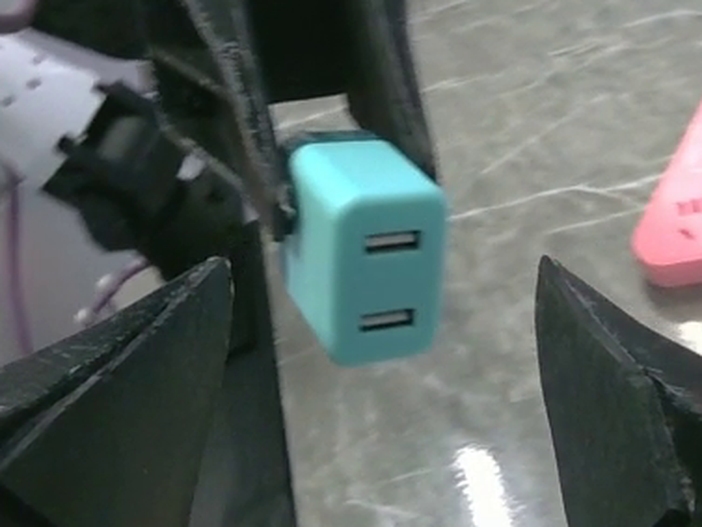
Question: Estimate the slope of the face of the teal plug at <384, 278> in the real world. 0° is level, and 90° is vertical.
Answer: 78°

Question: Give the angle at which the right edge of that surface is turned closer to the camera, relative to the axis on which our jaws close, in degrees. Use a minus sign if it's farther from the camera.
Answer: -19

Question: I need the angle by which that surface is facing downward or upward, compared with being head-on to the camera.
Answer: 31° downward

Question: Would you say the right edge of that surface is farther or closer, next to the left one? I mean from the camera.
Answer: farther

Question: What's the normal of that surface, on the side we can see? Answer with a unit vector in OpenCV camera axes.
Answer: (0.25, 0.47, -0.85)

